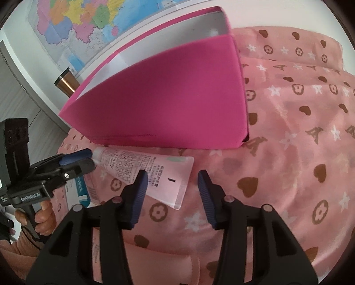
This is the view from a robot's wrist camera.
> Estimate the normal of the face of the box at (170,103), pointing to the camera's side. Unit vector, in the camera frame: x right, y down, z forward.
x=-0.25, y=0.86, z=-0.44
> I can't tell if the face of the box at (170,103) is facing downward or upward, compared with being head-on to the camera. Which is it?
down
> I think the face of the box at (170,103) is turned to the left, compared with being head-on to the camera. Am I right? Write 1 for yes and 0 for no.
1
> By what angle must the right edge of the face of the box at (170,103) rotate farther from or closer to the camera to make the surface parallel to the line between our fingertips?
turn it 16 deg farther from the camera
